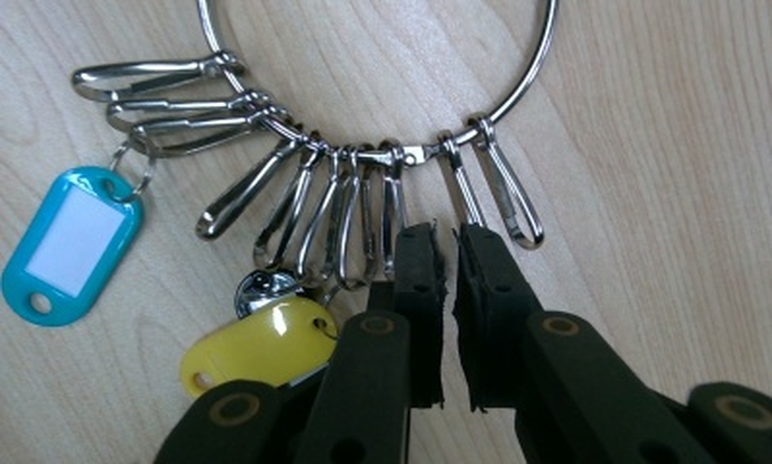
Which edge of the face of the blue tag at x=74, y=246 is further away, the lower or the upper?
Lower
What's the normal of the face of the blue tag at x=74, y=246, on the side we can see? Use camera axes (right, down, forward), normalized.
(0.03, 0.24, -0.97)
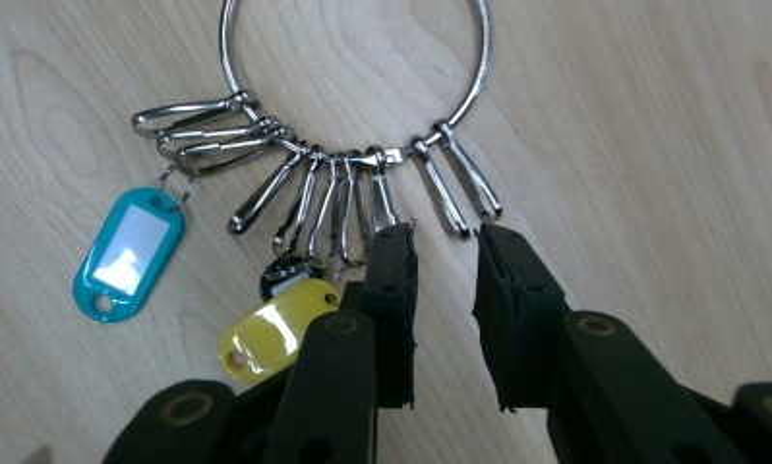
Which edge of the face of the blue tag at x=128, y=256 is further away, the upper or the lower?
Lower
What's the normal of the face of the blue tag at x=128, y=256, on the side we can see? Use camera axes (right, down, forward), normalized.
(0.05, 0.11, -0.99)
